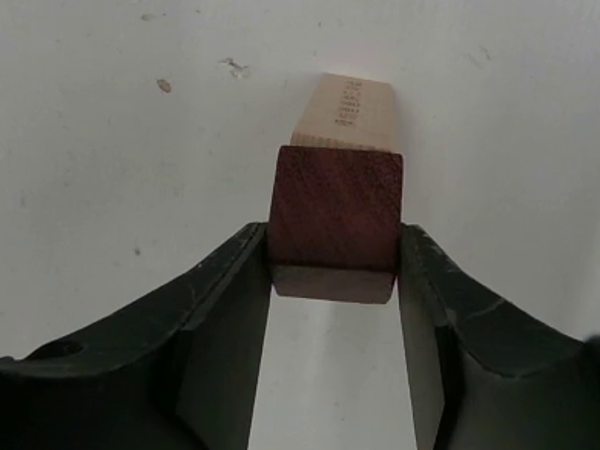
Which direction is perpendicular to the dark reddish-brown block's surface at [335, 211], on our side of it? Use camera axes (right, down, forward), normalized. (-0.06, -0.13, -0.99)
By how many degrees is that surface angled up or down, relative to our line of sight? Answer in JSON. {"direction": "up", "degrees": 9}
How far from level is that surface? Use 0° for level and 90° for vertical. 33 degrees.
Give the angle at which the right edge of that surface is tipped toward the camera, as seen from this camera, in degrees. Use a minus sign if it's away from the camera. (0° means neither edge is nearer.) 0
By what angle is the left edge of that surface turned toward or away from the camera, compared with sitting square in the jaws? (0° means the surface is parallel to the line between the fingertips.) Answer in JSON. {"direction": "toward", "degrees": 2}
